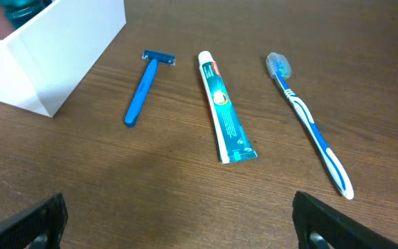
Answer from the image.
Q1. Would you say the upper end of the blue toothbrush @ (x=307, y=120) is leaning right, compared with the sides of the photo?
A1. No.

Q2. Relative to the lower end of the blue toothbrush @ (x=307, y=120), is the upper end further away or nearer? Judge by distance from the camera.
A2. Further away.

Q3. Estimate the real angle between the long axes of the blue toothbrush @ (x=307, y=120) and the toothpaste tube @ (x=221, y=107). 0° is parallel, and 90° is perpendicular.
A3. 5°.

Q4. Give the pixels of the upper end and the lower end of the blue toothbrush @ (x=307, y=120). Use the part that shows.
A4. (x=268, y=54) and (x=353, y=198)

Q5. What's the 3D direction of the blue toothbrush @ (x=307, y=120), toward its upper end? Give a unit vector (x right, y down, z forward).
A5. x=-0.22, y=-0.83, z=0.52

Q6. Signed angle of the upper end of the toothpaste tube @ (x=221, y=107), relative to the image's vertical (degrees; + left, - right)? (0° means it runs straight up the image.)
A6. 18

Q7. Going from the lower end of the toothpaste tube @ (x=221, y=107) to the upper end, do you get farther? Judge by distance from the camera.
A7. Yes.

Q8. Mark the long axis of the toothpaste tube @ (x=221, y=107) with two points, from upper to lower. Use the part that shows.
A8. (x=203, y=51) and (x=238, y=162)

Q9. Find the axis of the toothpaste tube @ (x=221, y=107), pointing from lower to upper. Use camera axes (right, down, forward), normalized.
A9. x=-0.22, y=-0.87, z=0.44

